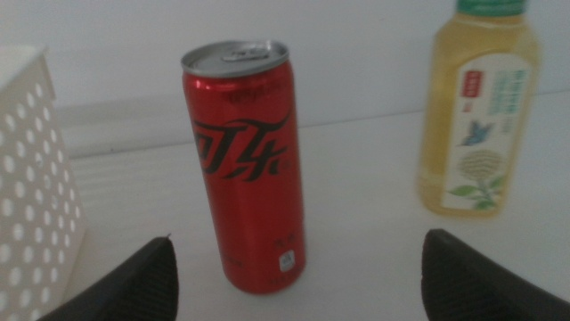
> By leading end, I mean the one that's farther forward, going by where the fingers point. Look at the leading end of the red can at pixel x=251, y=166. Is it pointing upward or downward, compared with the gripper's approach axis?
downward
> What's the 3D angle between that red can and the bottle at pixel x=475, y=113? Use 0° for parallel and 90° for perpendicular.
7°
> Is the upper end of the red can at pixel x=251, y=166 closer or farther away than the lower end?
closer
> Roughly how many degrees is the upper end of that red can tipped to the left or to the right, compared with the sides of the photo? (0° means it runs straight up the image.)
to the left by 8°
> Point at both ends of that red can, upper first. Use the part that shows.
x=233, y=41 and x=269, y=292
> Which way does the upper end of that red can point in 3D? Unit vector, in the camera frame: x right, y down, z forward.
(-0.07, -0.81, -0.58)
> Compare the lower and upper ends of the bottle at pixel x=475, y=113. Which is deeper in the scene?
the lower end
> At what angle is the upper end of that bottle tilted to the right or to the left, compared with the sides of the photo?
to the right by 8°
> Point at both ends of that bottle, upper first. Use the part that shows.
x=491, y=0 and x=460, y=217
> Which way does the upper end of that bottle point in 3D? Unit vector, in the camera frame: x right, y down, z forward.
(-0.10, -0.87, -0.49)
